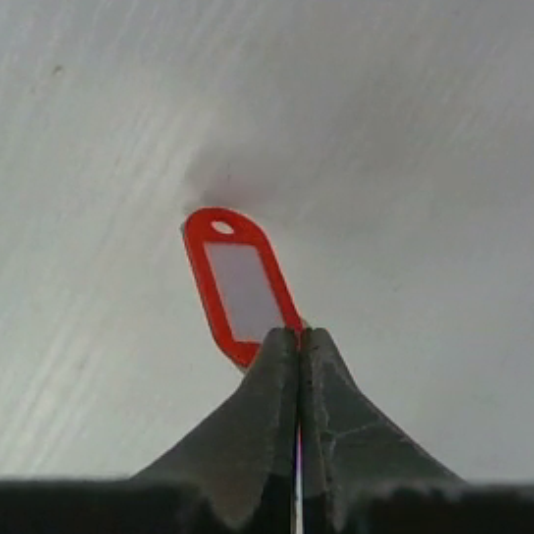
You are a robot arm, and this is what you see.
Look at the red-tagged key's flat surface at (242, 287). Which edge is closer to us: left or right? Left.
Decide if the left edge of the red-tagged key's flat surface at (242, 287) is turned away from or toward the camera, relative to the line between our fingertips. Toward.
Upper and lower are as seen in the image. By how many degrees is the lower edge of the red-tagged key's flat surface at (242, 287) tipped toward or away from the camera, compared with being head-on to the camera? 50° toward.
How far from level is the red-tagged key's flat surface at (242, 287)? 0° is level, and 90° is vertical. 88°.
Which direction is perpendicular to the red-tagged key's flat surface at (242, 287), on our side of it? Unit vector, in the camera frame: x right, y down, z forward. (0.24, -0.76, -0.60)
